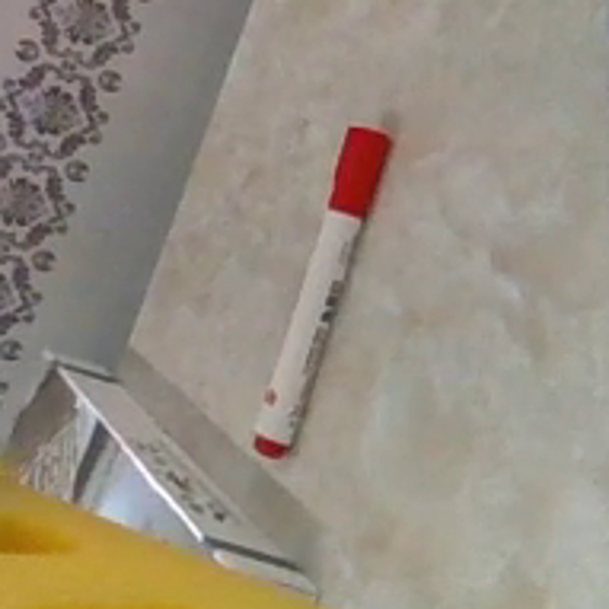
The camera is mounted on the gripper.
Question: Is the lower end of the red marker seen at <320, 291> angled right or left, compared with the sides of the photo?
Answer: Left.

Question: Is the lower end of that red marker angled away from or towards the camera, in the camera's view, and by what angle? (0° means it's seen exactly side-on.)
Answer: 0°.

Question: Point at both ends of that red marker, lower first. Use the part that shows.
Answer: <265, 458> and <374, 127>

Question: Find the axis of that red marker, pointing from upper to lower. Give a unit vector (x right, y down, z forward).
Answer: [-0.32, 0.95, 0.02]

